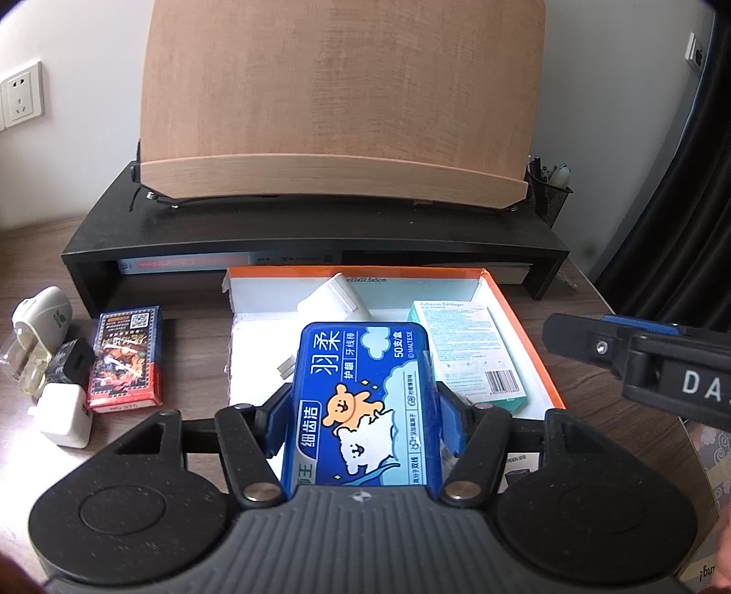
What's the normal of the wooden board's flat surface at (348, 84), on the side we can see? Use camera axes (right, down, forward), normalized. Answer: (0.25, 0.48, -0.84)
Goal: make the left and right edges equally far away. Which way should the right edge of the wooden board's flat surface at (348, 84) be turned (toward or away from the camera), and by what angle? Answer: turn it toward the camera by 12°
